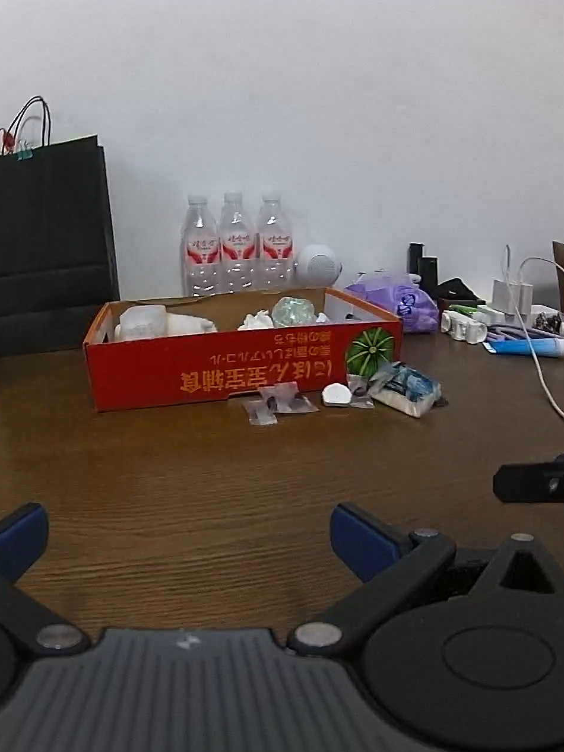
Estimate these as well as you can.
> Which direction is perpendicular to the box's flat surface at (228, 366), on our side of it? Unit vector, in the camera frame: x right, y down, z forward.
(0.28, 0.39, -0.88)
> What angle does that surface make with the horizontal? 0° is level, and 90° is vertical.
87°
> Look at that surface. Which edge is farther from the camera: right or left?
The right edge
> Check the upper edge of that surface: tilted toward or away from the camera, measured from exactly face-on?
Toward the camera
